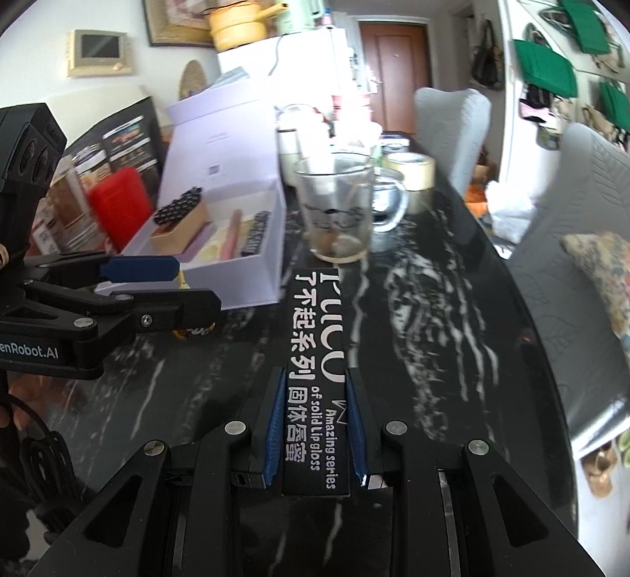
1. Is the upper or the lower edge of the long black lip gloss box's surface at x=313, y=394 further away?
the upper edge
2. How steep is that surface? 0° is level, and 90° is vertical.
10 degrees
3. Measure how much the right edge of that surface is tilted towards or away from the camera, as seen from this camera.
2 degrees towards the camera
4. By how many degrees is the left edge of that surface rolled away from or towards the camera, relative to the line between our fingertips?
1 degree away from the camera
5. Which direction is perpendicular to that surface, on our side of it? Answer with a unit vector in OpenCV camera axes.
x=-0.02, y=-0.66, z=-0.75
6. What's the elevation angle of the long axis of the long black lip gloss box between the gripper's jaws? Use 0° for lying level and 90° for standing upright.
7 degrees
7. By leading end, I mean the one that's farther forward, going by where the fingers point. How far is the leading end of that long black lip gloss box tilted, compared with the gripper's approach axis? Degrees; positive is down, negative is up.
-37
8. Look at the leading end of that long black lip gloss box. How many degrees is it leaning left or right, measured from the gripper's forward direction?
1 degree left
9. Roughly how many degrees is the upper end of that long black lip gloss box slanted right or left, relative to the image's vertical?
1 degree left
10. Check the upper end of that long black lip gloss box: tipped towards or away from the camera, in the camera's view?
away from the camera
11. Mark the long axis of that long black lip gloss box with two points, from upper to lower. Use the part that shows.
x=314, y=256 and x=317, y=496
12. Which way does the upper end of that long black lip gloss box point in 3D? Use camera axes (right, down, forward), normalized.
x=-0.01, y=-0.75, z=0.66
